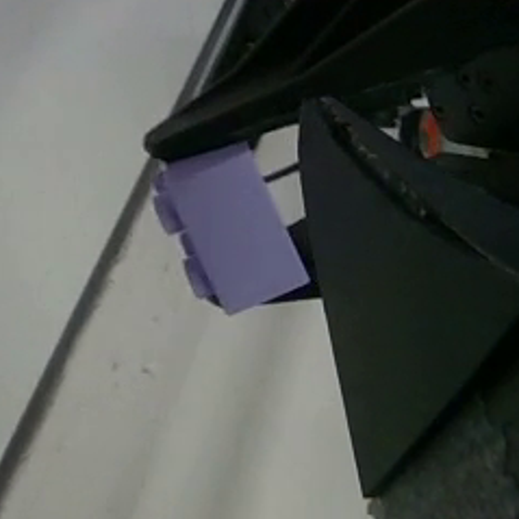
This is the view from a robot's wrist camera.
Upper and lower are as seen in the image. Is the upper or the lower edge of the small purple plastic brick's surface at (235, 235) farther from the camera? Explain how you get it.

Normal (right, down, forward): x=0.12, y=0.40, z=-0.91
Result: Lower.

